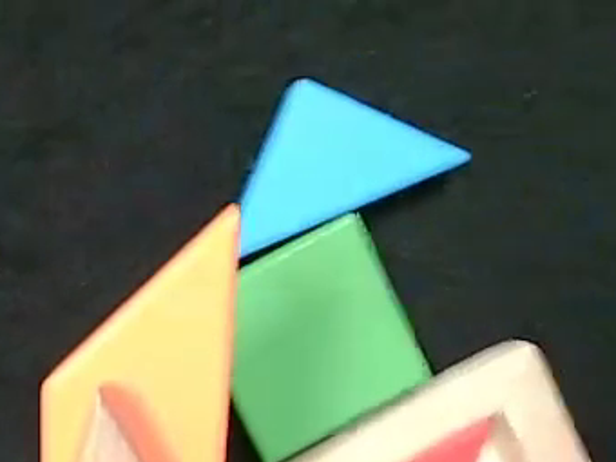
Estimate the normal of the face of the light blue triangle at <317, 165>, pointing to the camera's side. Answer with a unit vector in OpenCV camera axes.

(0.22, -0.06, -0.97)

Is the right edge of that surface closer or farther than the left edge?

farther

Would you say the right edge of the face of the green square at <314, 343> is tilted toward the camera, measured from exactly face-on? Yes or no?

no

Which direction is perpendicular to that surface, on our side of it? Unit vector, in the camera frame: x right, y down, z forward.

(0.25, 0.01, -0.97)

